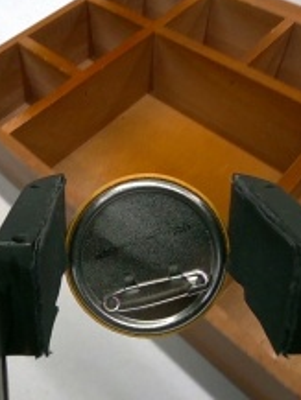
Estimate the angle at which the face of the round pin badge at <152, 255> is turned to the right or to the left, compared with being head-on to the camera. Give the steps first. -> Normal (right, down, forward): [0.05, -0.03, -1.00]
Result: To the right by 3°
